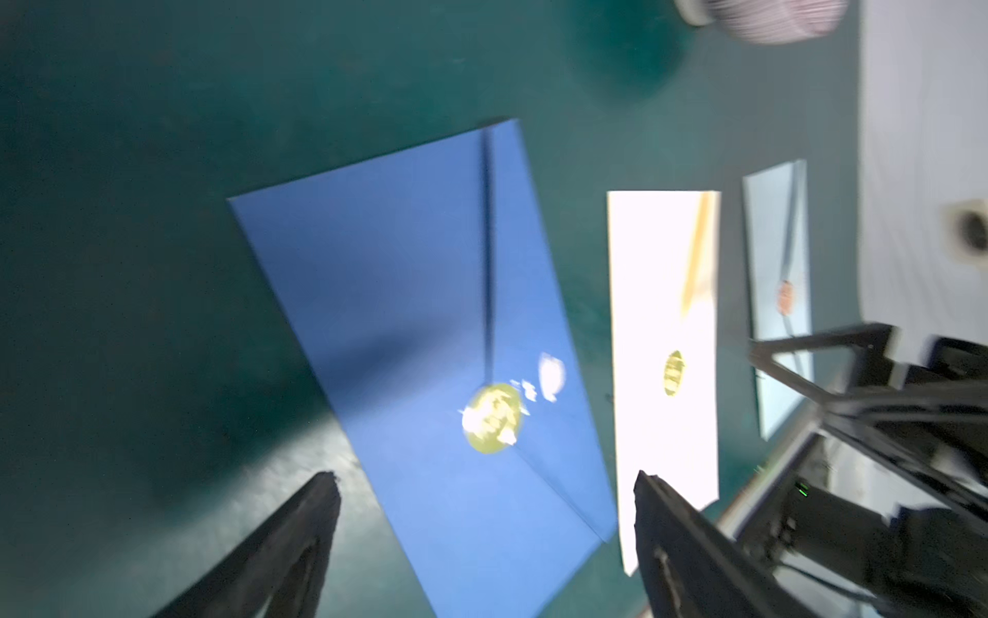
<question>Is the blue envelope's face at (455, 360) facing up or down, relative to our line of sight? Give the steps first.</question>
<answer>Normal (right, down, forward): [0.54, 0.10, -0.83]
Result: down</answer>
